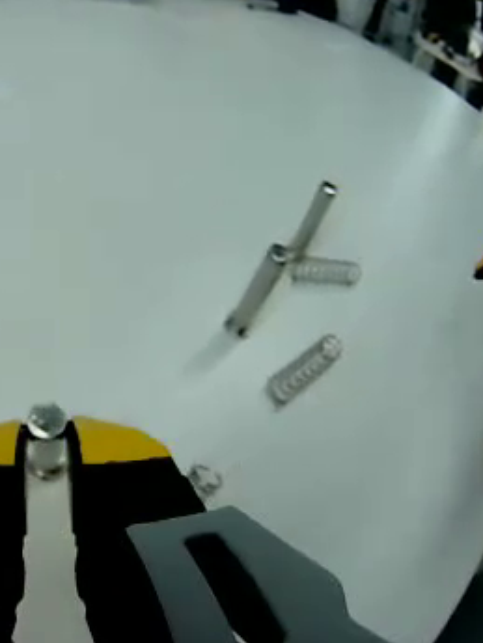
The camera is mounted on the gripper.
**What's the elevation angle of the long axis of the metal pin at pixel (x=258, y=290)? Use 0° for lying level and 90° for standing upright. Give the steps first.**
Ends: lower (x=231, y=334); upper (x=283, y=245)
Axis, upper to lower (right, down, forward): [-0.37, 0.57, 0.73]
Up: [0.36, -0.56, -0.75]
Result: 88 degrees

